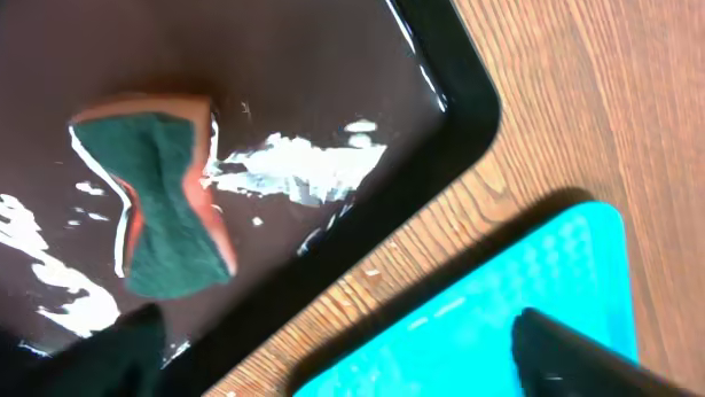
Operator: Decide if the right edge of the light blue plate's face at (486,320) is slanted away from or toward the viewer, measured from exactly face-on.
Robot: Away
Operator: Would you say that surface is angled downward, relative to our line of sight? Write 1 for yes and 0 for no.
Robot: 1
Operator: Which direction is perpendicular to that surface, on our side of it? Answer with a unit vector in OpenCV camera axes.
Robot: [0.33, 0.42, -0.85]
